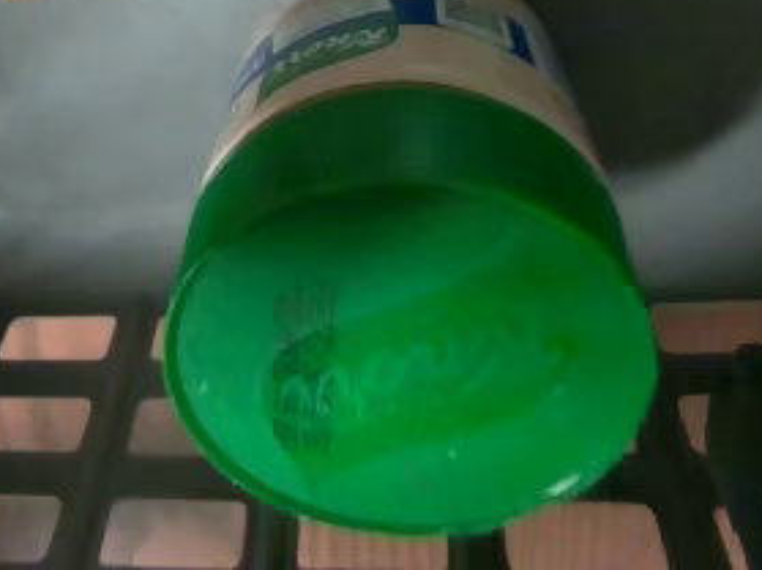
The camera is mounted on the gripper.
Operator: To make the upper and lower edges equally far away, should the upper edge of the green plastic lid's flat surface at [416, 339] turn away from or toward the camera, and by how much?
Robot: Turn it 41 degrees away from the camera.
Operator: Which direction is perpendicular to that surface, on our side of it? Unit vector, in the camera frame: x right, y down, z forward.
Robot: (-0.01, 0.61, -0.79)
